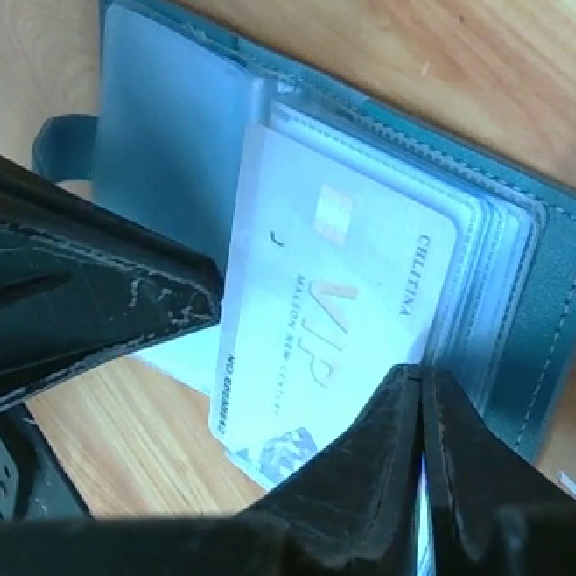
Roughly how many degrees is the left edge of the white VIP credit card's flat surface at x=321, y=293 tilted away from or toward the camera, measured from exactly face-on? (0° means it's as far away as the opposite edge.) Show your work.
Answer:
Normal (right, down, forward): x=-0.74, y=0.22, z=-0.64
Result: Away from the camera by 47 degrees
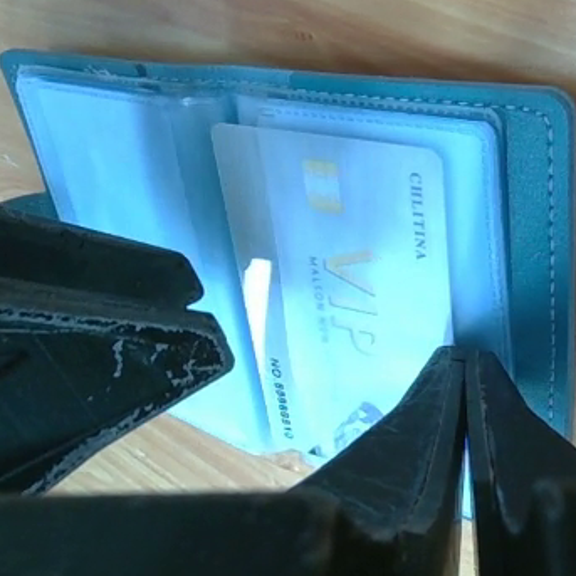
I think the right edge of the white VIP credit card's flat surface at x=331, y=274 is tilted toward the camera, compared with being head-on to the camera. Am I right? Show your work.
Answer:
Normal (right, down, forward): x=-0.66, y=0.41, z=-0.63
Result: Yes
